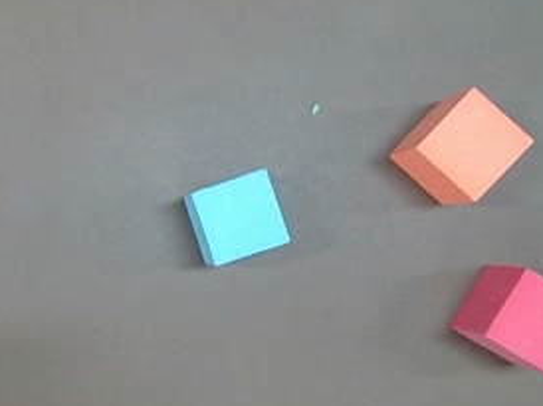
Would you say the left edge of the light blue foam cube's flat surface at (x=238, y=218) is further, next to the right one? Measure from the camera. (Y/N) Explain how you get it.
Normal (right, down, forward): x=0.21, y=-0.06, z=-0.98
Result: N

